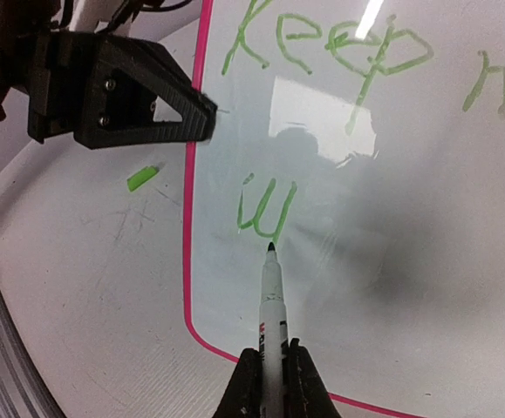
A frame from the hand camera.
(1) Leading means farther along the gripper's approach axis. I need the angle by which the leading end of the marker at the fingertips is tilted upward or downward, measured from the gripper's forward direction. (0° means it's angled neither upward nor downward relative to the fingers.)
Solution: Upward by 3°.
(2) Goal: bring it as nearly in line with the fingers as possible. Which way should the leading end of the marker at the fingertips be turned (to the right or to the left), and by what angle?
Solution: Turn it to the right by 1°.
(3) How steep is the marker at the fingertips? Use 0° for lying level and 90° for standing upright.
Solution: 29°.
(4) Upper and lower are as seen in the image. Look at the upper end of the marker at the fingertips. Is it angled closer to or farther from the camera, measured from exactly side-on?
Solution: Farther from the camera.
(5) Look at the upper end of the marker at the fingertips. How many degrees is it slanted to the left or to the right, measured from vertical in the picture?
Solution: To the left by 1°.
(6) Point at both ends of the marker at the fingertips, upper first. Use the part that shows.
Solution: x=271, y=243 and x=275, y=417
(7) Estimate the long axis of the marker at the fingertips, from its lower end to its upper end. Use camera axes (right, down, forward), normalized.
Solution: [0.05, -0.48, 0.87]
